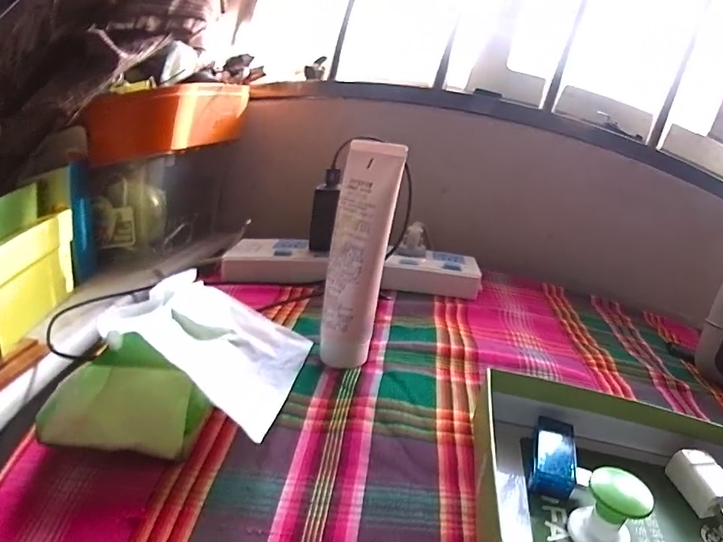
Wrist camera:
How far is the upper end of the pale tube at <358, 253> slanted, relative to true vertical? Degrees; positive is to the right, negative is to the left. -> 2
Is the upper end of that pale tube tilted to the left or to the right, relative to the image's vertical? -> to the right
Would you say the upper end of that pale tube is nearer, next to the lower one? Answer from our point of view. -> yes
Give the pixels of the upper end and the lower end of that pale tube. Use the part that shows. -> <383, 142> and <341, 368>
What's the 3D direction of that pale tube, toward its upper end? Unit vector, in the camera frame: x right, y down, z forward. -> [0.14, -0.96, -0.25]
